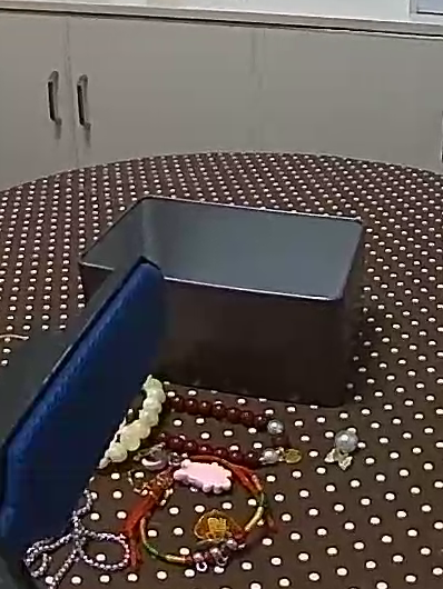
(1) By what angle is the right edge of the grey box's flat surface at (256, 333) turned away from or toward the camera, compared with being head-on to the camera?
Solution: toward by 17 degrees
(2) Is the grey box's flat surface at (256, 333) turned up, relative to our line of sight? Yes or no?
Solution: no
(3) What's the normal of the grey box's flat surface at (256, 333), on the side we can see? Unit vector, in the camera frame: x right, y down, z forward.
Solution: (-0.29, 0.51, -0.81)
